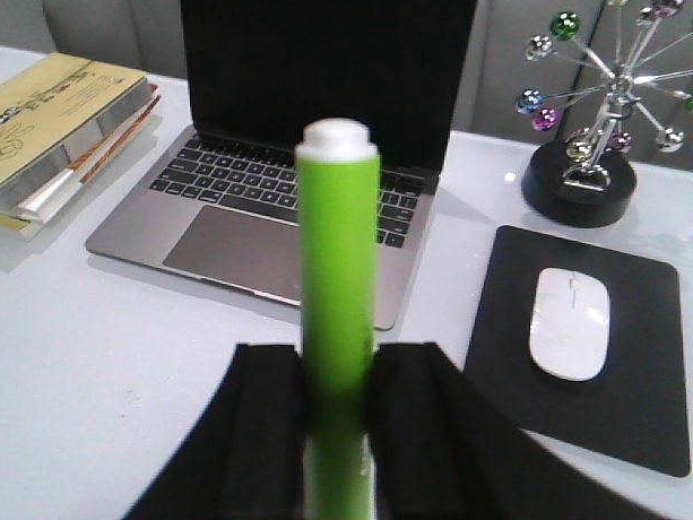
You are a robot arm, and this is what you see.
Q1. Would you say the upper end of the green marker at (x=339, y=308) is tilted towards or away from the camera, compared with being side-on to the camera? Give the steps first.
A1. Ends: upper (x=339, y=119); lower (x=338, y=519)
Axis, lower to upper (right, down, forward): (0.01, -0.91, -0.42)
Result: Towards the camera

